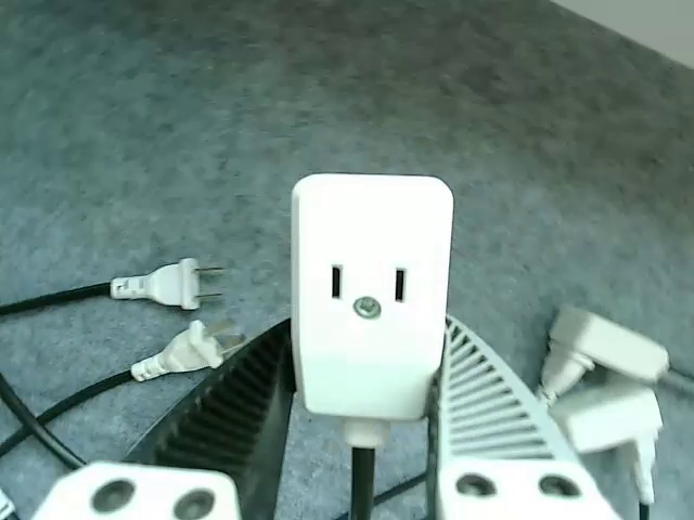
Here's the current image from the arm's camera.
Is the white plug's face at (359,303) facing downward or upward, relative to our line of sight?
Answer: Downward.
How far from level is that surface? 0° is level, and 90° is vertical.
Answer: 21 degrees.
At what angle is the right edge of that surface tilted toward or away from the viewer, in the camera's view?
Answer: 3 degrees toward the viewer.
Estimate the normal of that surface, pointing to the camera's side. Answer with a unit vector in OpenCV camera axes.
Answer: x=-0.08, y=0.22, z=-0.97
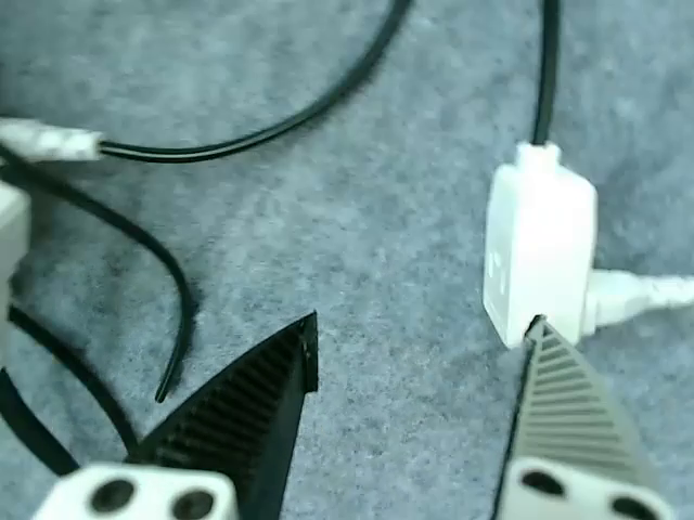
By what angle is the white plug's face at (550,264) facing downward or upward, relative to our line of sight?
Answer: 24 degrees downward.
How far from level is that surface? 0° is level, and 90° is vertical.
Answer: 6 degrees.
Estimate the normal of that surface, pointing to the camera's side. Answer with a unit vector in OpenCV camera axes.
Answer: x=-0.12, y=0.38, z=-0.92
